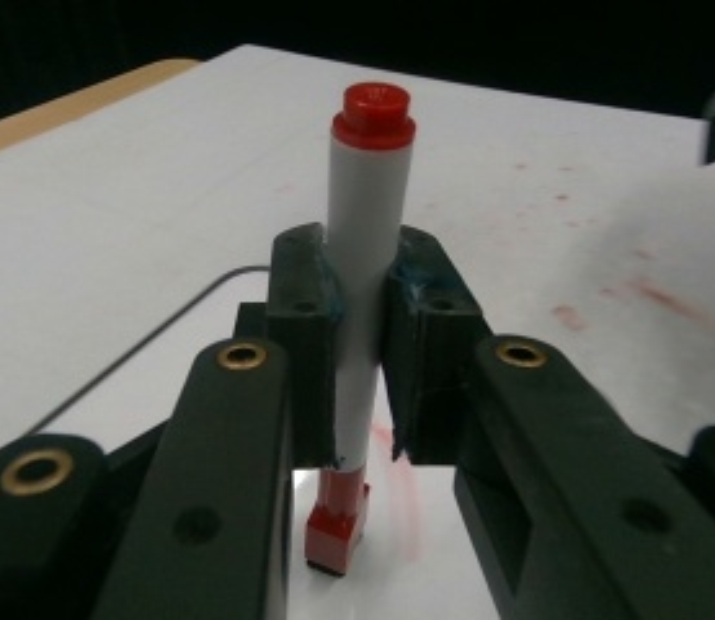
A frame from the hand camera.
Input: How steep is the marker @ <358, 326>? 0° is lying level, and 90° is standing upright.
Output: 80 degrees
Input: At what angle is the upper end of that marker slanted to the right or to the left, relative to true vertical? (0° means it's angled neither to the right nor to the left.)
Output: 1 degree right
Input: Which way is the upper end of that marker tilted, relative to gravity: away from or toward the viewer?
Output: Away
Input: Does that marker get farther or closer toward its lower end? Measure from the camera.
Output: Farther
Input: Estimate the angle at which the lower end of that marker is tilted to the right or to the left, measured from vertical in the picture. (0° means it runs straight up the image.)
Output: 4 degrees left
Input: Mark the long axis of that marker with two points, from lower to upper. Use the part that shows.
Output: <339, 574> and <376, 83>
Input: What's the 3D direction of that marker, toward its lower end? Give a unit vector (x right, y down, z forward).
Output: (-0.06, 0.86, 0.50)
